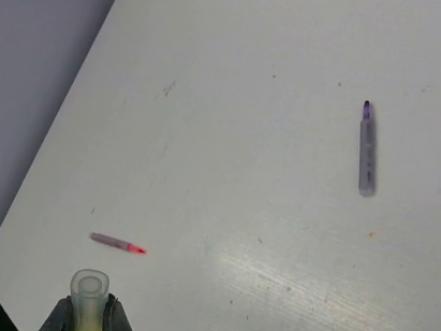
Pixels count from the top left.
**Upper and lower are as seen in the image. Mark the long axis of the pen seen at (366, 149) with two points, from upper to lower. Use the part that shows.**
(367, 101) and (366, 196)

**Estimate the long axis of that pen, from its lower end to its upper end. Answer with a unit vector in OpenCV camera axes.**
[0.08, -0.88, 0.47]

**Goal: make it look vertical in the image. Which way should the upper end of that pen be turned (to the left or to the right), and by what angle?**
Turn it left by 1 degree

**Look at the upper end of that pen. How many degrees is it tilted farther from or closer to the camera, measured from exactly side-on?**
Farther by 30 degrees

